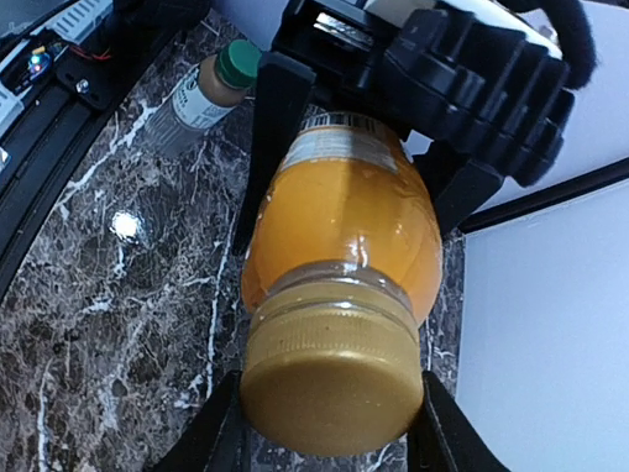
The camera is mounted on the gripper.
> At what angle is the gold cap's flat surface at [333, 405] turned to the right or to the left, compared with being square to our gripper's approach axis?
1 degree to the left
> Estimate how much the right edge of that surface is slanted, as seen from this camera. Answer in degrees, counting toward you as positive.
1
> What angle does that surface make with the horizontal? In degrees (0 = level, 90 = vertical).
60 degrees
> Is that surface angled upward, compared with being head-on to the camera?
no
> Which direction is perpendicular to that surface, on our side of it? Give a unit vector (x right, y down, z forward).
x=-0.05, y=0.41, z=-0.91
